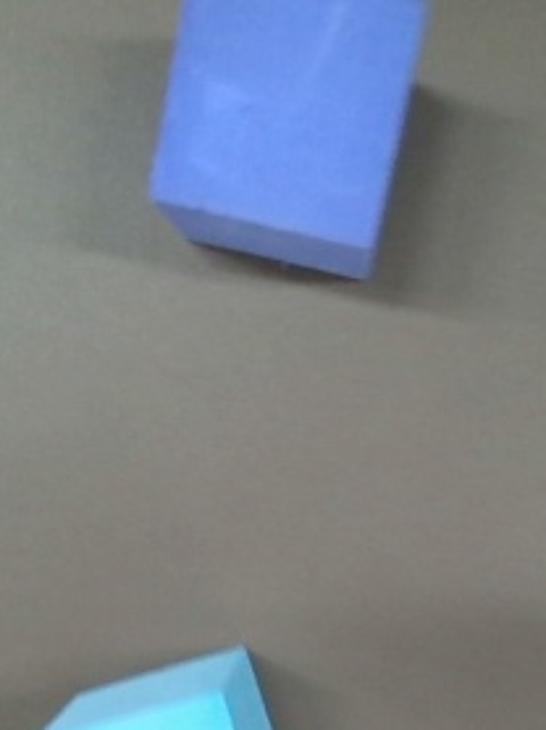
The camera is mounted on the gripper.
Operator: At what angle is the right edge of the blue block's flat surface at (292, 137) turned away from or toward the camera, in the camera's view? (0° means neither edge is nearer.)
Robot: 3 deg toward
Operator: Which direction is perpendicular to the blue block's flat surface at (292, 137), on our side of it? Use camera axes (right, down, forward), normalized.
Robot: [-0.07, -0.03, -1.00]
